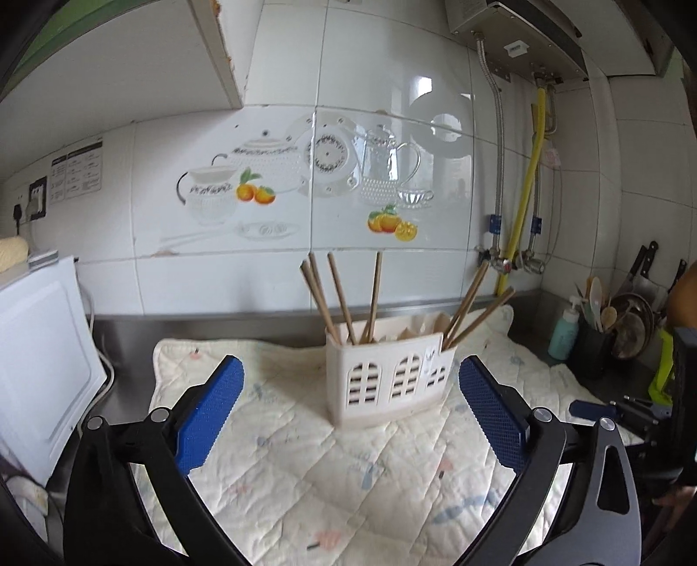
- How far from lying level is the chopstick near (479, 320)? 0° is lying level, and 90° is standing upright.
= 54 degrees
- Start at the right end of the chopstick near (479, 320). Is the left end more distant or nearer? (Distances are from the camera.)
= more distant
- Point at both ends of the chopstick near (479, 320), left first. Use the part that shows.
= (445, 350) and (512, 288)
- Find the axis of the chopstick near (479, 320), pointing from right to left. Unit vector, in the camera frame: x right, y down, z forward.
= (-0.59, 0.70, 0.40)
